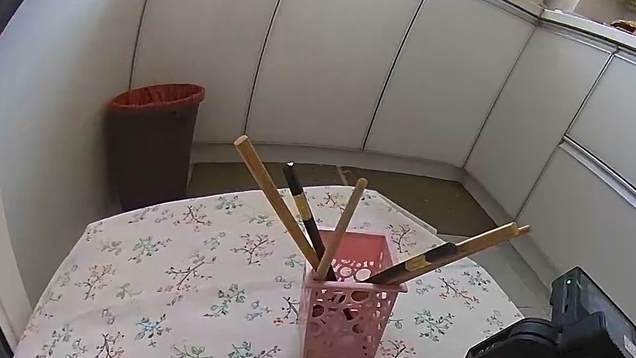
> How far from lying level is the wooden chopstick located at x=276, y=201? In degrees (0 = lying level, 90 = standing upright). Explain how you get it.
Ends: lower x=317, y=264; upper x=238, y=137
Axis, upper to lower (right, down, forward): x=0.37, y=0.74, z=0.56
Up: x=0.17, y=-0.89, z=-0.41
Result: 56°
